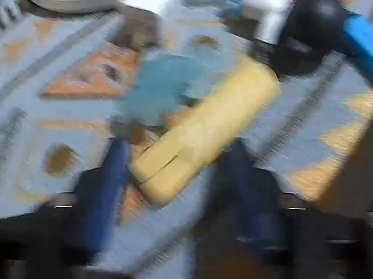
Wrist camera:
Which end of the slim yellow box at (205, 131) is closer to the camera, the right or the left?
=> left
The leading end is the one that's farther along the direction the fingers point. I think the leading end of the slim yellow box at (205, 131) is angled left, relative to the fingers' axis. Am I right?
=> no
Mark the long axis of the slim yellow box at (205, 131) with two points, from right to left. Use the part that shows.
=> (267, 66) and (141, 192)
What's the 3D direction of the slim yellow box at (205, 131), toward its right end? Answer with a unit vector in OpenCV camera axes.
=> x=0.70, y=-0.68, z=0.22
